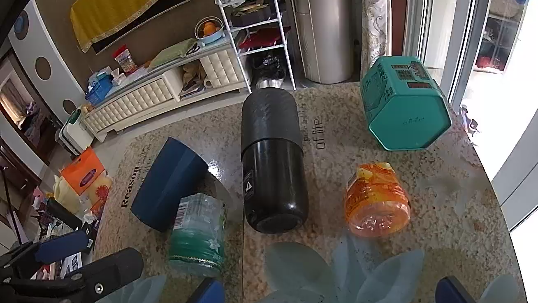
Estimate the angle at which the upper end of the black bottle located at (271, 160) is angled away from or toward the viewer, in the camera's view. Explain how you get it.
Ends: upper (269, 87); lower (278, 233)
Axis, lower to upper (right, down, forward): x=-0.05, y=-0.82, z=0.57
Result: Away by 36°
